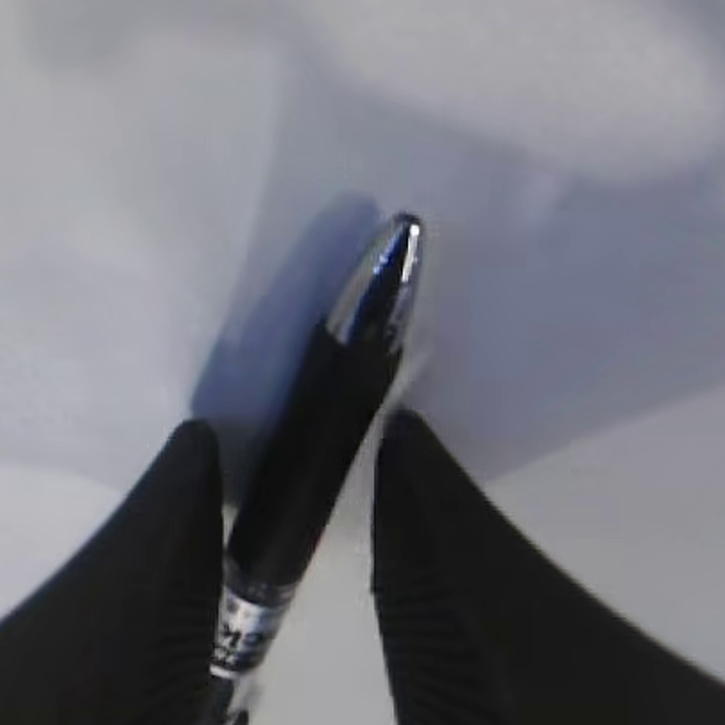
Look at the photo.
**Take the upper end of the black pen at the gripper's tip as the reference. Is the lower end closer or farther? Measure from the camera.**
farther

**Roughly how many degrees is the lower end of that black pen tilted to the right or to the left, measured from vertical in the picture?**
left by 22°

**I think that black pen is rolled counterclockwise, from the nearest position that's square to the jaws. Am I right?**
no

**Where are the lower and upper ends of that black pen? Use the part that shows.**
(203, 722) and (407, 213)

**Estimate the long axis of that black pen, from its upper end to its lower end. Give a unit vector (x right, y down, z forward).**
[-0.35, 0.85, 0.39]

